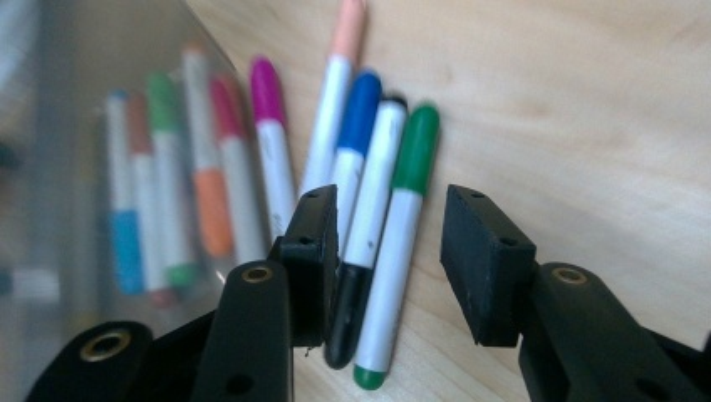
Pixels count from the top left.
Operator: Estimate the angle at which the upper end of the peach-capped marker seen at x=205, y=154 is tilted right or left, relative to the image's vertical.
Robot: Left by 7 degrees
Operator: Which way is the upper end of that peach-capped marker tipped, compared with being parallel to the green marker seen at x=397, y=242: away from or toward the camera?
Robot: Away from the camera
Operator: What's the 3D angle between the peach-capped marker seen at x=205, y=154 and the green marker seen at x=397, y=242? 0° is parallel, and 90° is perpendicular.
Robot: 28 degrees
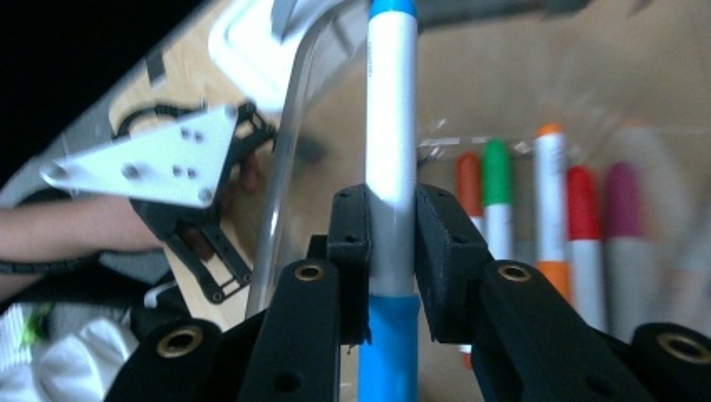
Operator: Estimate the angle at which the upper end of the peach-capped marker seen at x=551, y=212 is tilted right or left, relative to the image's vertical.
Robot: Left by 2 degrees
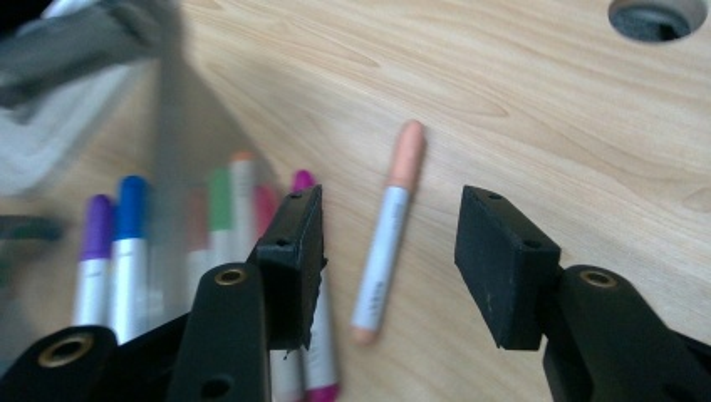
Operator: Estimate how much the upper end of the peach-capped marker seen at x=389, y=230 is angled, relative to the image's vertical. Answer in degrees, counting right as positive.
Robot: 14
